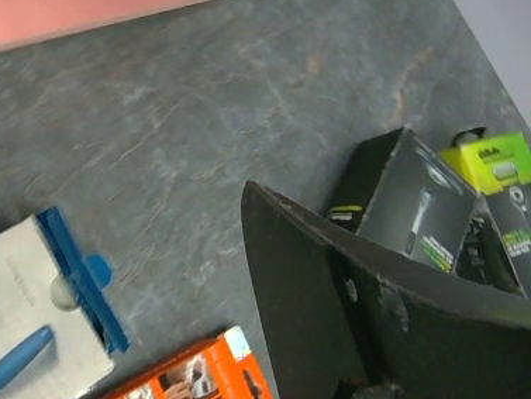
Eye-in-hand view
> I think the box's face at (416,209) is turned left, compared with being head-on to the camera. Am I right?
no
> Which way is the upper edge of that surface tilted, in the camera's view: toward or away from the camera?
away
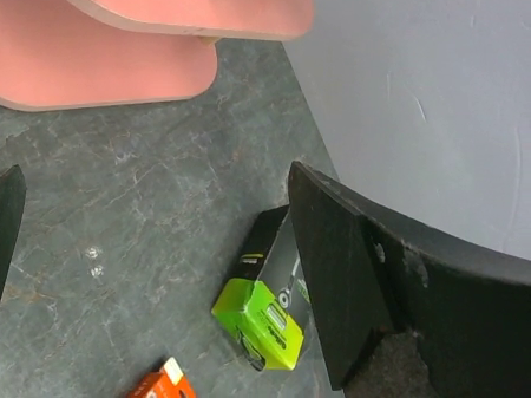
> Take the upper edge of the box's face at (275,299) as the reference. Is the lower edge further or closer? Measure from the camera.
closer
